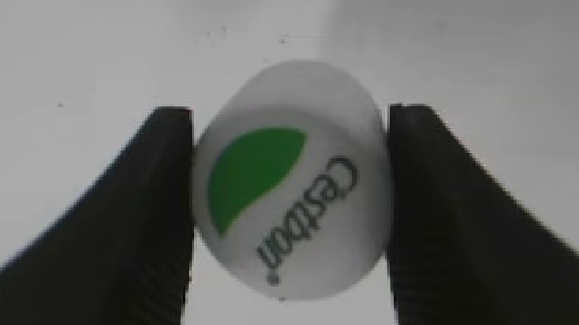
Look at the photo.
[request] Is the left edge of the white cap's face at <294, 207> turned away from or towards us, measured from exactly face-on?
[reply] Away.
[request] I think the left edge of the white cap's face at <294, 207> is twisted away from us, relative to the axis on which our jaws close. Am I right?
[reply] Yes.
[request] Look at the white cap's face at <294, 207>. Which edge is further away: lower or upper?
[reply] Lower.
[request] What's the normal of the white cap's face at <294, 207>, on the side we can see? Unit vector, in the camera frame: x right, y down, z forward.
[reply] x=-0.15, y=0.37, z=-0.92
